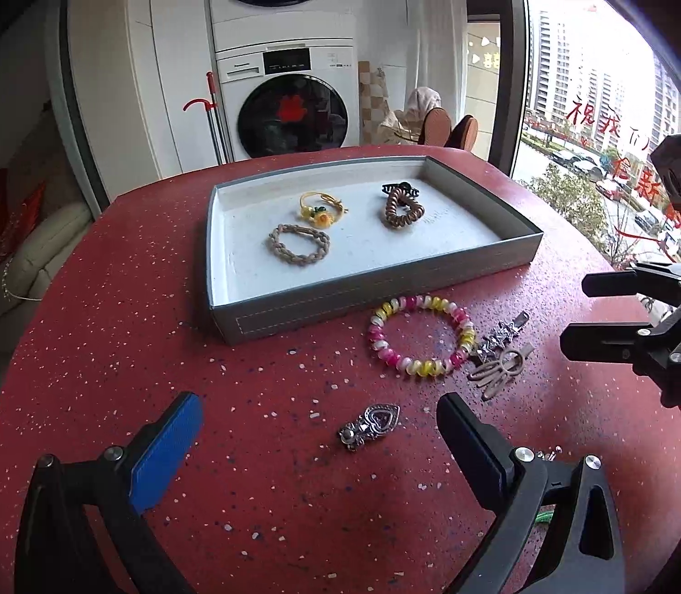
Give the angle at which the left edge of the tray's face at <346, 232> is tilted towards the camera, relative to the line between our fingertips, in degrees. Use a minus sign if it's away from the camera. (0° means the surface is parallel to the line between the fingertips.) -5
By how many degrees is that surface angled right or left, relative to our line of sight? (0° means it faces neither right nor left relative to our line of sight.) 1° left
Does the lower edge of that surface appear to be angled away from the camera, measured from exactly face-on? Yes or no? no
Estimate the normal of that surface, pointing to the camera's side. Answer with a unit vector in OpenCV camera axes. x=-0.01, y=-0.70, z=-0.71
